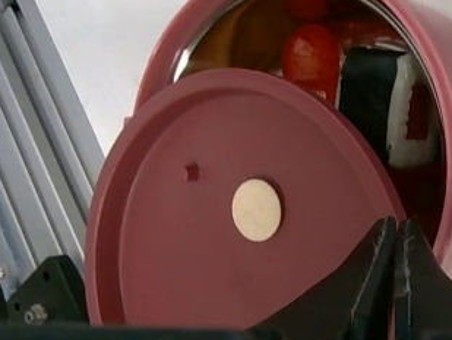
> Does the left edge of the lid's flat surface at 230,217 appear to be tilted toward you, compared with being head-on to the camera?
No
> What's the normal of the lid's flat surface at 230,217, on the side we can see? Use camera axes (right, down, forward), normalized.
[-0.71, 0.03, -0.70]
